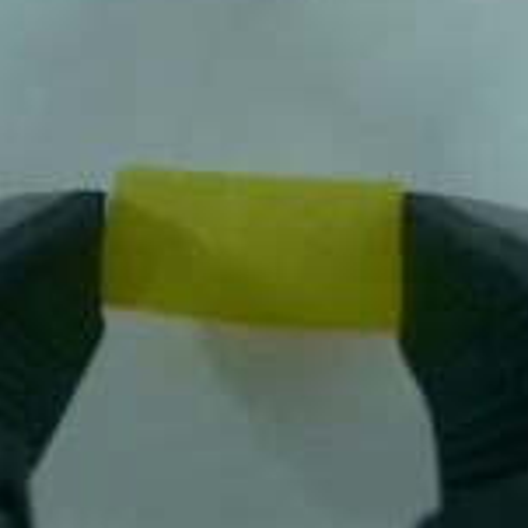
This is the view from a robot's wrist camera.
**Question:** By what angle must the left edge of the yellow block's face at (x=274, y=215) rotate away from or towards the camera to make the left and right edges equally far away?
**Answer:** Turn it towards the camera by 1 degree

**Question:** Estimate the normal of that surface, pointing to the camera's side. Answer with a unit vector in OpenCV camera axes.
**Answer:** x=-0.04, y=0.08, z=-1.00

